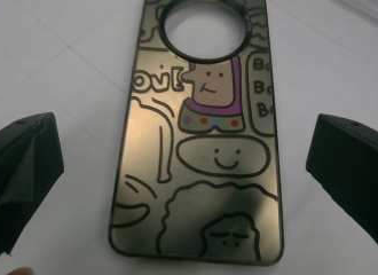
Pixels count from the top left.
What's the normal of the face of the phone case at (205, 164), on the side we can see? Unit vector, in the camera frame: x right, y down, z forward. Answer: x=0.08, y=-0.32, z=-0.94
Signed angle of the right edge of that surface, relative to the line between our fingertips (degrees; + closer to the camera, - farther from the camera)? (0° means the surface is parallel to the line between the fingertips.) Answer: -1
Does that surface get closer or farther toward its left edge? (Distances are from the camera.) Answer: Closer.
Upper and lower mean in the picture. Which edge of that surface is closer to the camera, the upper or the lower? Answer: Lower.
